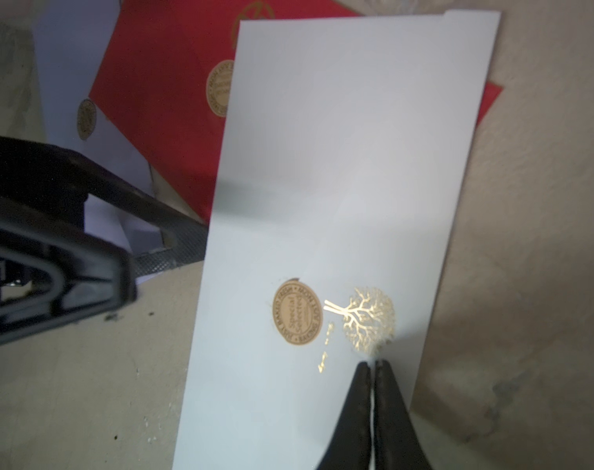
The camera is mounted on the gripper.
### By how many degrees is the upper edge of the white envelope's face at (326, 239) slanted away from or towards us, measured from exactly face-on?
towards by 2°

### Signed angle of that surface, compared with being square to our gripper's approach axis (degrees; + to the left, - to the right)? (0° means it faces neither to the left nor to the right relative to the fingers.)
23

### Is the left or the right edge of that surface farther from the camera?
left

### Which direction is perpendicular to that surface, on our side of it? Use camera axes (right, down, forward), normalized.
x=-0.60, y=0.01, z=-0.80

